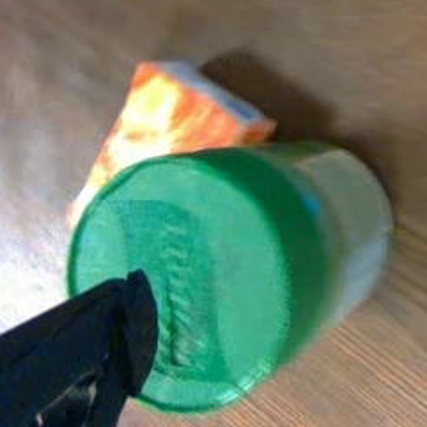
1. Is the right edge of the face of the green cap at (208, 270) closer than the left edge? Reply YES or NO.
YES
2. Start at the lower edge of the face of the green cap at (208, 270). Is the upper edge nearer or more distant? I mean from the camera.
nearer
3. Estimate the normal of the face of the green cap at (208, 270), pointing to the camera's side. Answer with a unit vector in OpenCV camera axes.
(-0.57, 0.11, -0.81)
